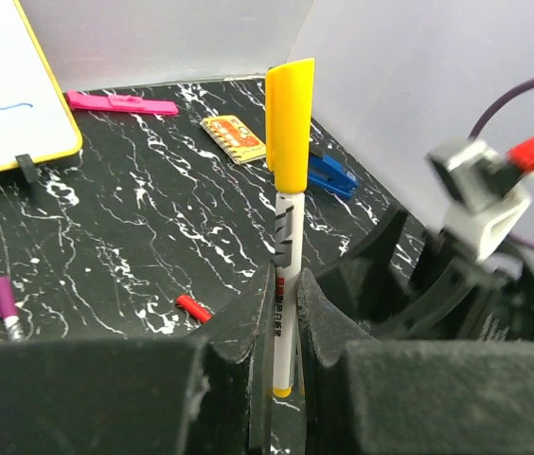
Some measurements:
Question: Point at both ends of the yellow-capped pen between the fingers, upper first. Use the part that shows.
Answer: (x=293, y=58) and (x=283, y=396)

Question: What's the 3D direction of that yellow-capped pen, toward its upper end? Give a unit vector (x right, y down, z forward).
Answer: (0.00, -0.91, -0.42)

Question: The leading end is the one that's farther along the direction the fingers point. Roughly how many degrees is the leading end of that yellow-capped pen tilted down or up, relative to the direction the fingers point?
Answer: 66° up

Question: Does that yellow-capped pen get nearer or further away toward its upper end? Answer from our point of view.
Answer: Nearer

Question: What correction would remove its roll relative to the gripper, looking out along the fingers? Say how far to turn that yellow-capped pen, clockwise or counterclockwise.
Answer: Turn it 2° counterclockwise

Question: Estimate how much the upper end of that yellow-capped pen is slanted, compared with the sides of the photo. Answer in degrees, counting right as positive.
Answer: 2

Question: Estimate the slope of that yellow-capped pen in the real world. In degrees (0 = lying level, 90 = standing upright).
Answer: 59°

